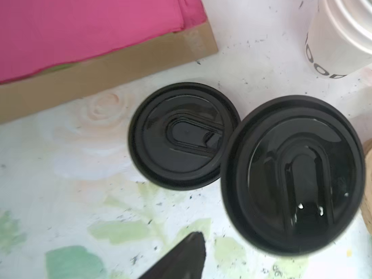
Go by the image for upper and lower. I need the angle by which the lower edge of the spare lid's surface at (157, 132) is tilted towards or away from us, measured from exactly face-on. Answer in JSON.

{"direction": "towards", "degrees": 8}

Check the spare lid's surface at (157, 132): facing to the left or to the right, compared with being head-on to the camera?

Left

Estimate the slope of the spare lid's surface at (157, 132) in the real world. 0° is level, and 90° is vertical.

3°

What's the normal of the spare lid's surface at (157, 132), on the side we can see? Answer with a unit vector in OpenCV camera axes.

(-0.22, -0.10, -0.97)

